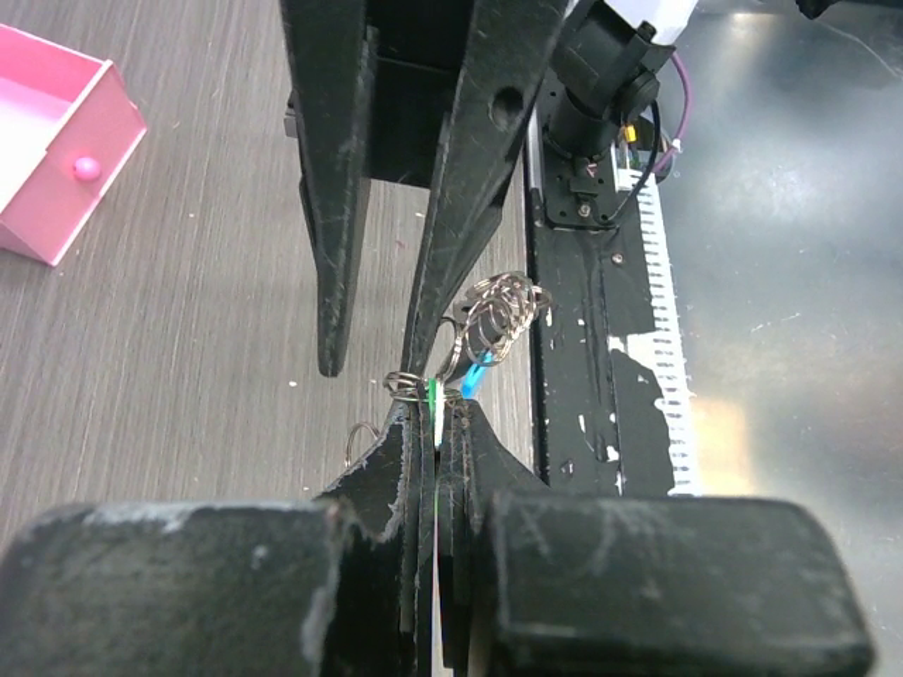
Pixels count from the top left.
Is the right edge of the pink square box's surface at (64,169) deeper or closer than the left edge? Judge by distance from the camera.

Deeper.

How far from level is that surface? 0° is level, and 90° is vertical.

88°.

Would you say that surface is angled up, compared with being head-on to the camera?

Nope.

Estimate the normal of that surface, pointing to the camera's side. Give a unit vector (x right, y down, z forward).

(0.94, 0.35, 0.05)

